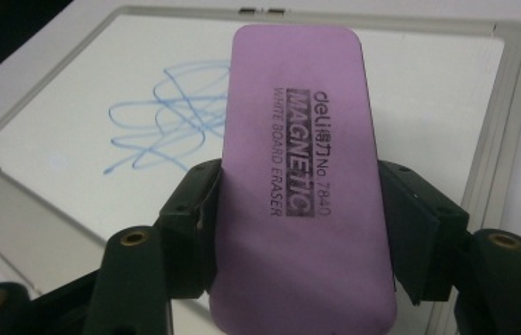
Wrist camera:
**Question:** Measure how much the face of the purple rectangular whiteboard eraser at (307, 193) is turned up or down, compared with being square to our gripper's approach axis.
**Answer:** up by 38°

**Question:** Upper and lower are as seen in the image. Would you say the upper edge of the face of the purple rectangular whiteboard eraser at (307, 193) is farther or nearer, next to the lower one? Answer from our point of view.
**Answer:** farther

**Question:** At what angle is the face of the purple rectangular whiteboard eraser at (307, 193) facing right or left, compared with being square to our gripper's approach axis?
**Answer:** left by 3°

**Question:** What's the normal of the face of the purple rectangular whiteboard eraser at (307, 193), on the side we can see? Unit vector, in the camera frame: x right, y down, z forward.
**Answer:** [-0.05, -0.34, -0.94]

